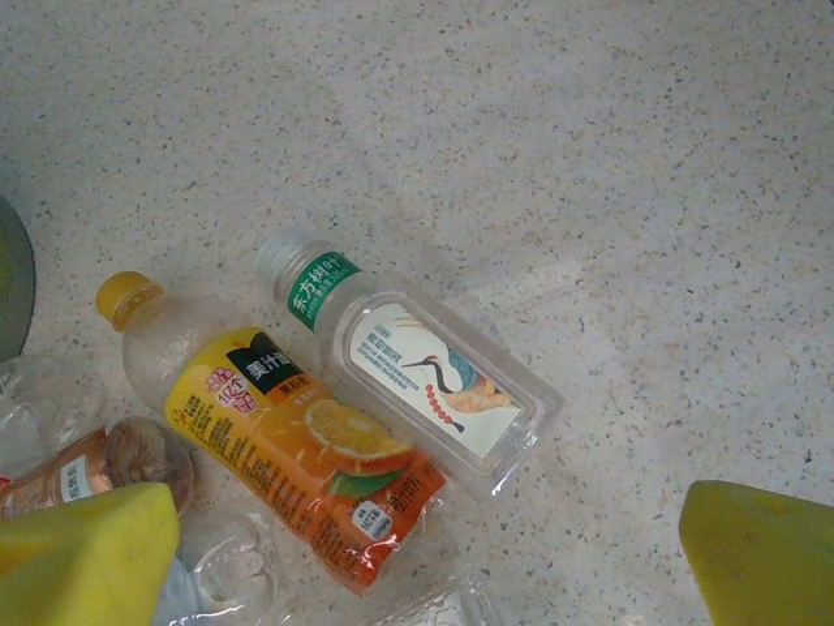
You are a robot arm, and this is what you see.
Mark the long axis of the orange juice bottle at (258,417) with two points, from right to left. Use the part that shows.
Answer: (401,544) and (107,280)
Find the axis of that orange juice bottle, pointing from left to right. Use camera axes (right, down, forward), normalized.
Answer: x=0.78, y=0.56, z=-0.29
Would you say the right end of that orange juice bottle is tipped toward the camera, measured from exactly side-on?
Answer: yes
